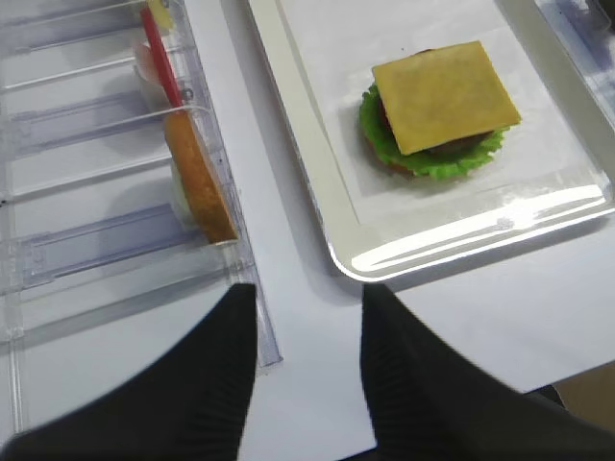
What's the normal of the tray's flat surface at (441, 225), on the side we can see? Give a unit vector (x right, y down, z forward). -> (0.02, -0.33, -0.94)
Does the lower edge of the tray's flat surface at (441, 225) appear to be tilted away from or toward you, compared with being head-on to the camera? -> toward
